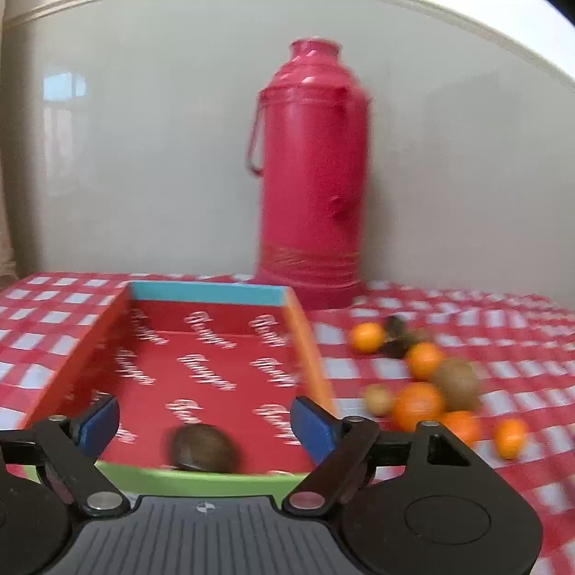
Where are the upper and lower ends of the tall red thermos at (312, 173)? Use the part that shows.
(310, 38) and (303, 311)
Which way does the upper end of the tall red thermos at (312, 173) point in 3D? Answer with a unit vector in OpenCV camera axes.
(0.07, -0.94, -0.33)
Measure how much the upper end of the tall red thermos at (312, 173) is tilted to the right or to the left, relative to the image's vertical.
1° to the right
